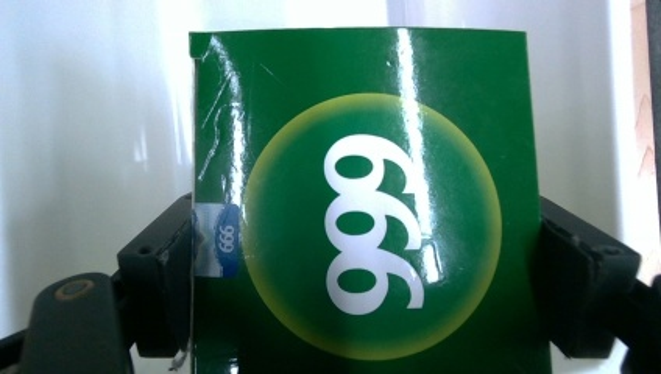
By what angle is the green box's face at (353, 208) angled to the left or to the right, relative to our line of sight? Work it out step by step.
Normal (right, down, forward): x=0.03, y=-0.05, z=-1.00
Result: 5° right
